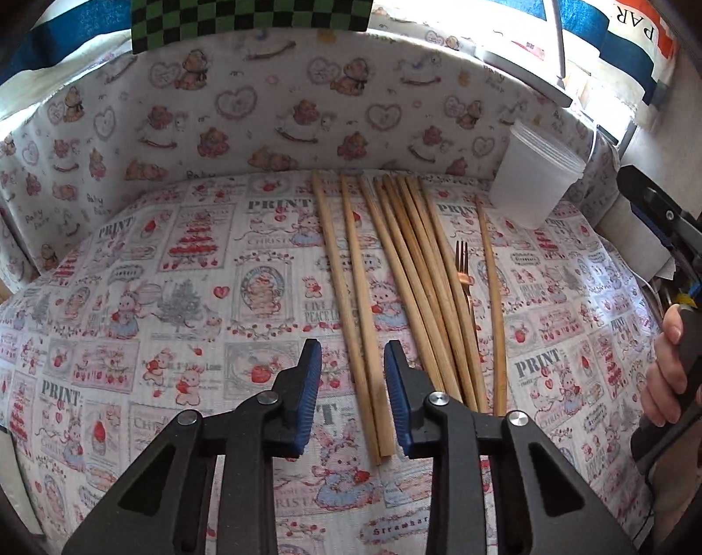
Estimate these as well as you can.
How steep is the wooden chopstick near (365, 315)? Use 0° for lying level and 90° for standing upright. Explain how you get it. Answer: Ends: upper (341, 174); lower (387, 456)
Axis, lower to upper (right, down, forward): x=-0.11, y=-0.79, z=0.60
Up: x=0.15, y=-0.61, z=-0.78
Result: 0°.
